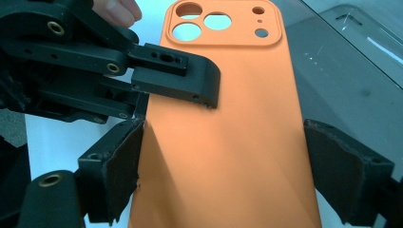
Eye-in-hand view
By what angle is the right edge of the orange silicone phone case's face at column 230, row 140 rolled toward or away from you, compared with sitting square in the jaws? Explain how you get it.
Normal (right, down, forward): [-0.05, -0.42, -0.91]
Line between the fingertips: [1.00, 0.01, 0.01]
Result: Toward me by 3°

